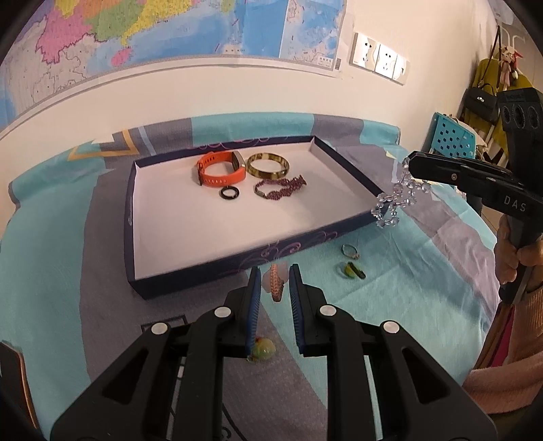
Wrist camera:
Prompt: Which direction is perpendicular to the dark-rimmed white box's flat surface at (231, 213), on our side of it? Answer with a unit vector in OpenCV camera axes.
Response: (0.15, -0.68, -0.72)

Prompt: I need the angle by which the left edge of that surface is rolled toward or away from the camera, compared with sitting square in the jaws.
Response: toward by 8 degrees

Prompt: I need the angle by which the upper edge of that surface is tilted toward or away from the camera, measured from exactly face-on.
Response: away by 45 degrees

